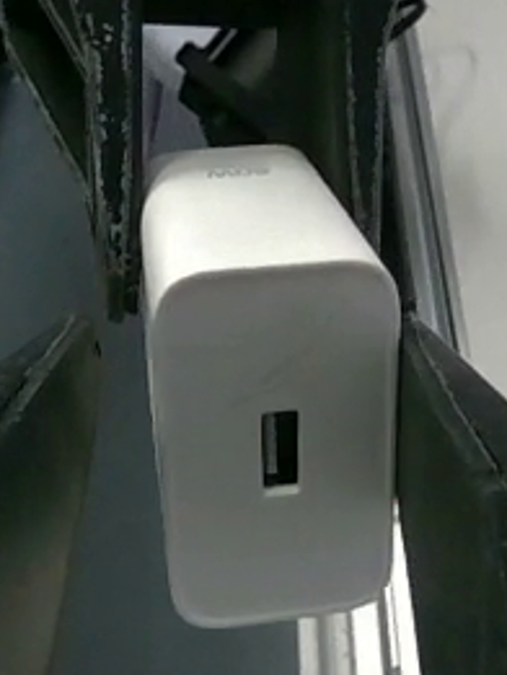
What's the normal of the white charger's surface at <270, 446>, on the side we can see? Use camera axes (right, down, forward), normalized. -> [0.09, 0.44, -0.90]
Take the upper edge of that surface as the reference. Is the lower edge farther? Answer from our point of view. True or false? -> True
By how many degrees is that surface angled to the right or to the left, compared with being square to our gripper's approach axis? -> Right by 8 degrees
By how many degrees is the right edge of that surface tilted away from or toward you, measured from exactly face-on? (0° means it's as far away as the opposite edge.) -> Away by 7 degrees
